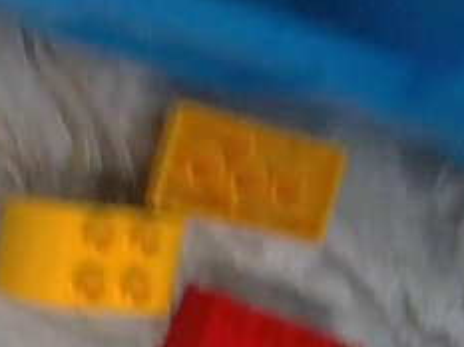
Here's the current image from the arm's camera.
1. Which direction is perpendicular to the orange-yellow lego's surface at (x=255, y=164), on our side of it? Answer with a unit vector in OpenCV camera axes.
x=0.58, y=0.15, z=-0.80
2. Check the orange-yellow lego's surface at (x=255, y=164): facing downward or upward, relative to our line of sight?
Down
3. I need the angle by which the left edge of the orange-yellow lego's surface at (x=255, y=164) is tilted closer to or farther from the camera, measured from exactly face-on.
37 degrees closer
